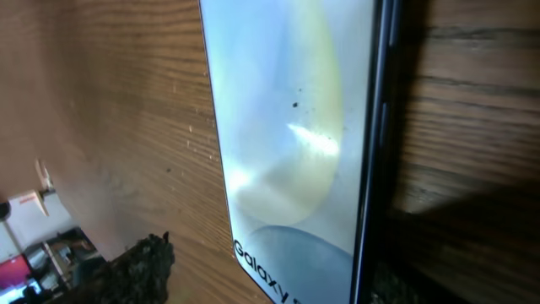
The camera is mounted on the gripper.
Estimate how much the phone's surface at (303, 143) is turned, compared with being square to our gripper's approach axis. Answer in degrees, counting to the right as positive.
-44

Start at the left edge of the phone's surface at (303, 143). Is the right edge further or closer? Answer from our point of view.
Closer

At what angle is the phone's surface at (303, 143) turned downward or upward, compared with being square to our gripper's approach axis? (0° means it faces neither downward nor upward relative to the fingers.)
0 deg

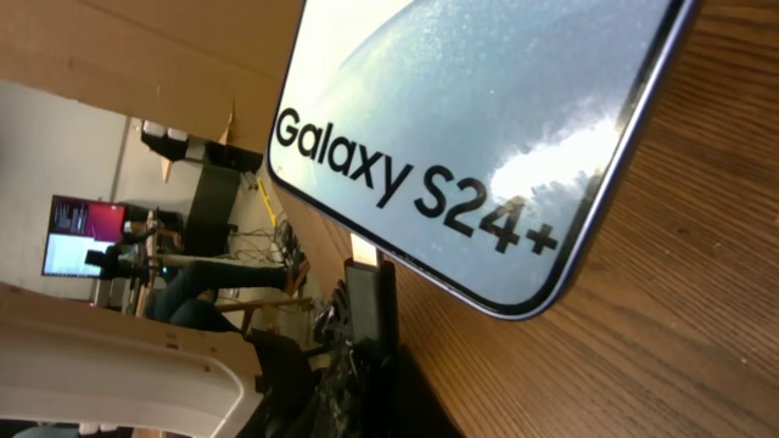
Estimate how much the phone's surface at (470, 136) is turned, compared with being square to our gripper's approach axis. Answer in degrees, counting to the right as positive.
-39

